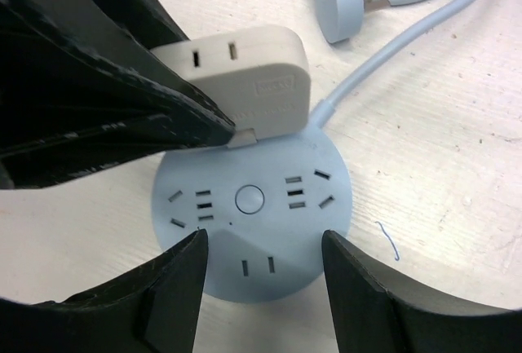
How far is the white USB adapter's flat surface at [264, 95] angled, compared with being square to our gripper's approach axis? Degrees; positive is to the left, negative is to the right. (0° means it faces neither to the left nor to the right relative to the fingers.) -10
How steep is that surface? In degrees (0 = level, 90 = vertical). 83 degrees
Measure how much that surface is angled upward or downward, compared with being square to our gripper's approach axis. down by 21 degrees
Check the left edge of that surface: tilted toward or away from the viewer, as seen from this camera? toward
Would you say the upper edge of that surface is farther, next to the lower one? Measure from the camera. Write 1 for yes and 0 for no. 0
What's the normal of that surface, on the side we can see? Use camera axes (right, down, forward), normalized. x=0.15, y=0.91, z=-0.39
